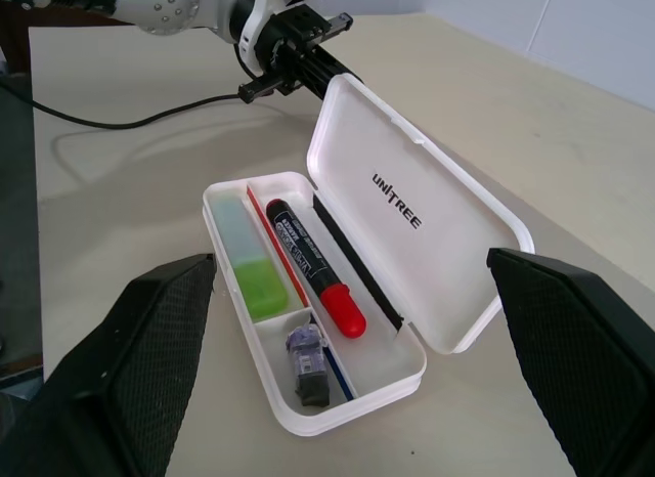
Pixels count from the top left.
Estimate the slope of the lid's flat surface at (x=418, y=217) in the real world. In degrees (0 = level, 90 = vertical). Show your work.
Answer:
Normal (right, down, forward): [-0.87, 0.07, -0.48]
Up: [0.11, -0.74, -0.67]
Result: 80°
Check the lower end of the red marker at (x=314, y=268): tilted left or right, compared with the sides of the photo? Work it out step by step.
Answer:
Ends: lower (x=360, y=335); upper (x=270, y=202)
Result: right
